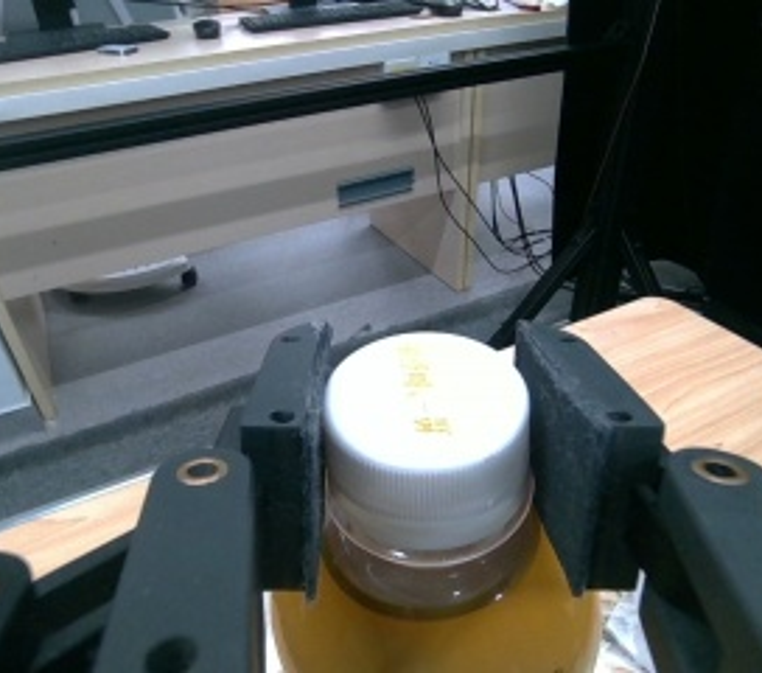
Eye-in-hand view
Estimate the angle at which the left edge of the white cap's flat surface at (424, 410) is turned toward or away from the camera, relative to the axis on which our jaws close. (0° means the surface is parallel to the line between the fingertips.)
Away by 1°
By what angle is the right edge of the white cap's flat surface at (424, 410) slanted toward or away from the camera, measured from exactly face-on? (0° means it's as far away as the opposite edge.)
Away by 4°
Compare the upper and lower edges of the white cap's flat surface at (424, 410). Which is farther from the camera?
Upper
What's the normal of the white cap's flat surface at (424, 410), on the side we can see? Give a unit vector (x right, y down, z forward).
[0.00, -0.83, -0.57]
